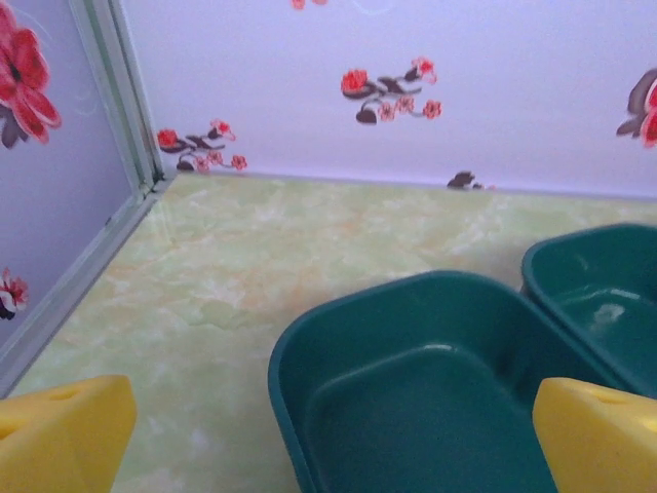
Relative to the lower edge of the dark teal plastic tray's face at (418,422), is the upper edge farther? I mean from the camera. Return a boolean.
True
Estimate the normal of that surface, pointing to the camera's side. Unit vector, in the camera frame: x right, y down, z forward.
(0.02, -0.75, -0.66)
